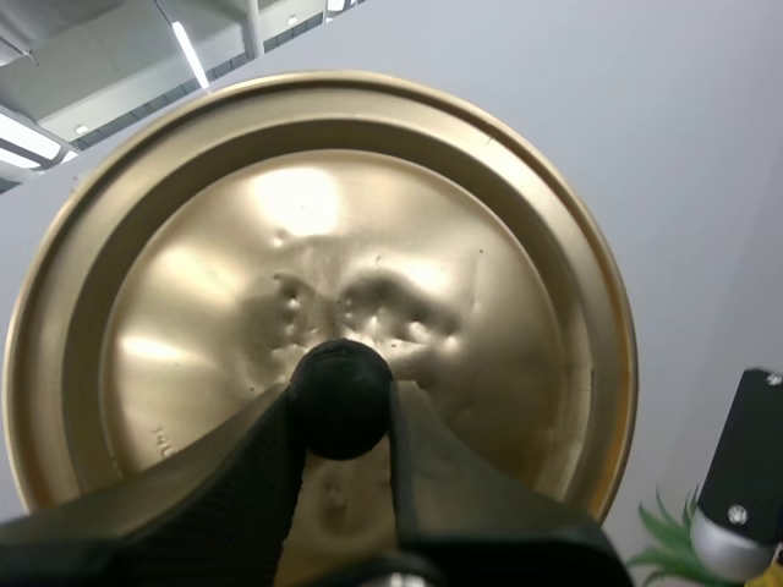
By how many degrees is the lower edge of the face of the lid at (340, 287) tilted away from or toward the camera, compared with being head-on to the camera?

5 degrees toward the camera

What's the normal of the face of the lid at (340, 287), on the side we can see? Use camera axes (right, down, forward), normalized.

[0.04, -0.07, -1.00]

